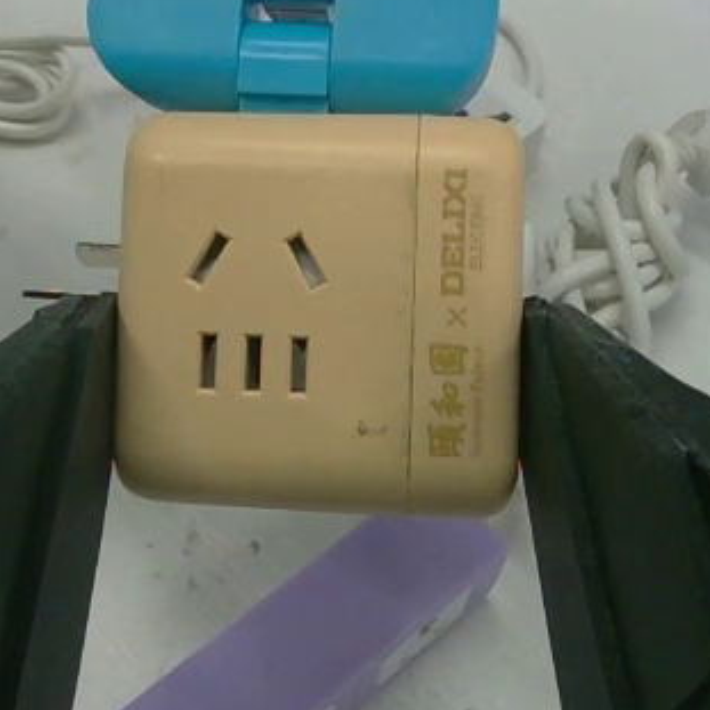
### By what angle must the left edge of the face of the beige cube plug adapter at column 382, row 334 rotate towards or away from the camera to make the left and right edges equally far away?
turn it 2° towards the camera

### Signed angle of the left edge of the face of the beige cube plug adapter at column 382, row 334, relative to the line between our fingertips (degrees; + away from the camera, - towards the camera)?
5

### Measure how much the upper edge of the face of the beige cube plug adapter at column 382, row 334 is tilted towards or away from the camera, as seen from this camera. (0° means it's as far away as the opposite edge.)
3° towards

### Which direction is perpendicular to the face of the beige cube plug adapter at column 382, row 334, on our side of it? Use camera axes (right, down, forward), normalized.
x=-0.07, y=0.07, z=-1.00

